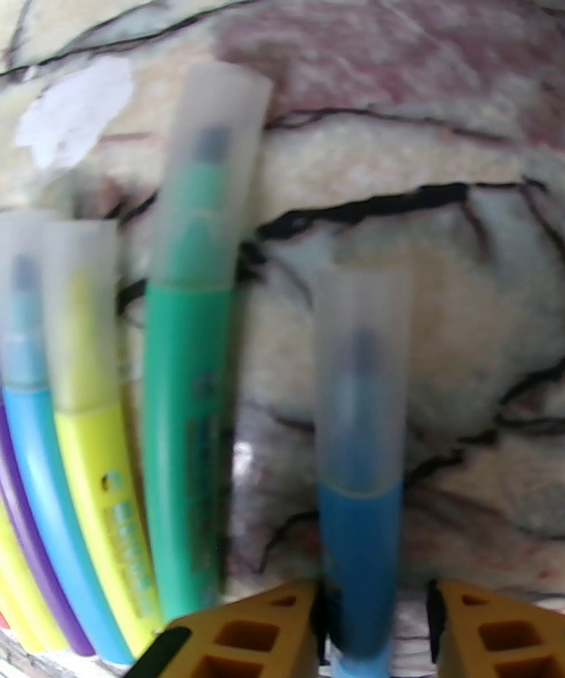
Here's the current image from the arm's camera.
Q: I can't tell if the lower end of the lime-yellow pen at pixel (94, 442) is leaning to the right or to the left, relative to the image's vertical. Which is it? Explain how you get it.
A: Ends: lower (155, 652); upper (85, 221)
Result: Right.
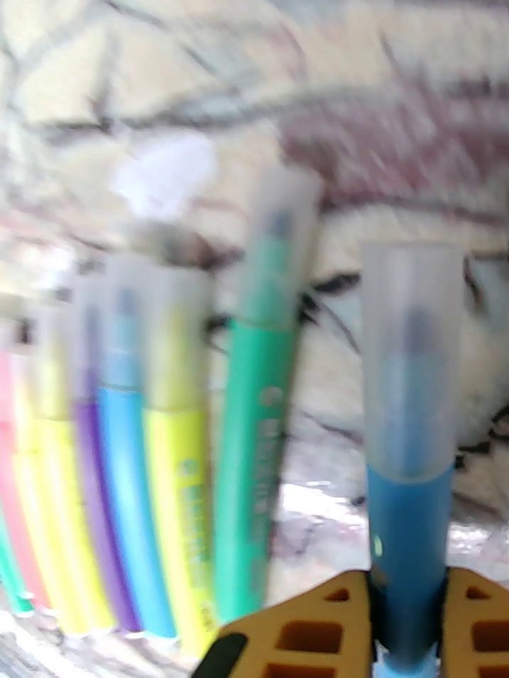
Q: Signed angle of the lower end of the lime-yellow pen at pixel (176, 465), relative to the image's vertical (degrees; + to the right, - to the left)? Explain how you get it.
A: Ends: lower (202, 656); upper (180, 266)
Result: 3
